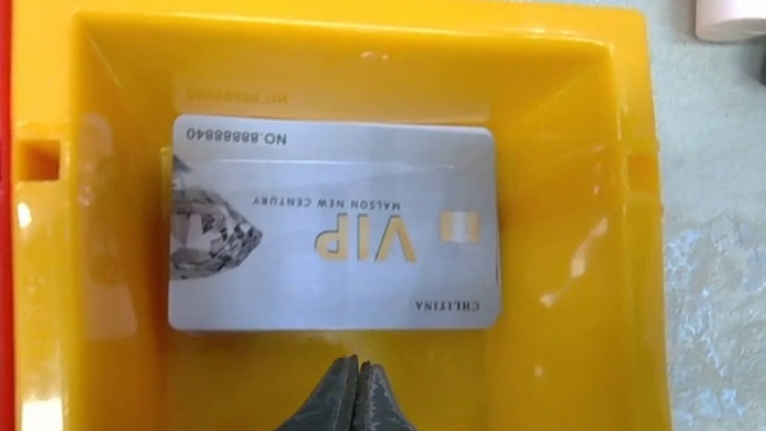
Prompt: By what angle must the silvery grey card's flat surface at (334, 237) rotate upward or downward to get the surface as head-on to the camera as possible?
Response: Turn it down by 5 degrees

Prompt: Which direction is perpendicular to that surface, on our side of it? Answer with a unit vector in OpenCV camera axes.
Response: (0.20, -0.12, -0.97)

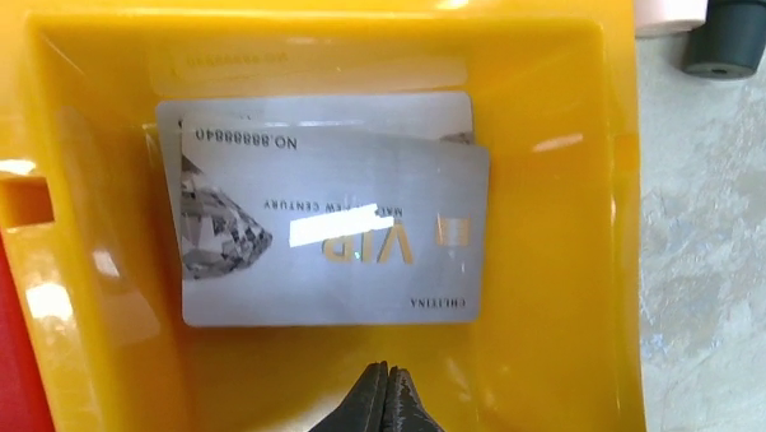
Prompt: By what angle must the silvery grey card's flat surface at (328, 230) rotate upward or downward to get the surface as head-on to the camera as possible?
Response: Turn it up by 2 degrees

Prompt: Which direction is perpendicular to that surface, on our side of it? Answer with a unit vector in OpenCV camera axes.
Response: (0.22, 0.01, -0.98)

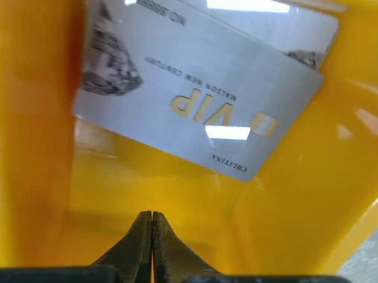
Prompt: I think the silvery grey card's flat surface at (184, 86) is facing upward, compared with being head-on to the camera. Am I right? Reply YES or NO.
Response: NO

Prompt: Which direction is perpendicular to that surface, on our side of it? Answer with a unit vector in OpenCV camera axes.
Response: (0.08, 0.44, -0.89)

